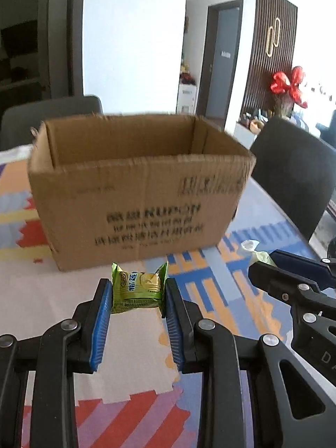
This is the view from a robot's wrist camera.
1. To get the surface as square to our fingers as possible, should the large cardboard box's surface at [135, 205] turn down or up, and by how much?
turn it 33° up
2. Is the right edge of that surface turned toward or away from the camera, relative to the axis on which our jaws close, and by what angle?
13° away from the camera
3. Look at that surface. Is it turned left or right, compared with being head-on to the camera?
right
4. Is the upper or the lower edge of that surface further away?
the lower edge
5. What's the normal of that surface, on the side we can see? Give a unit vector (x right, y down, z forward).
[0.32, 0.71, -0.63]
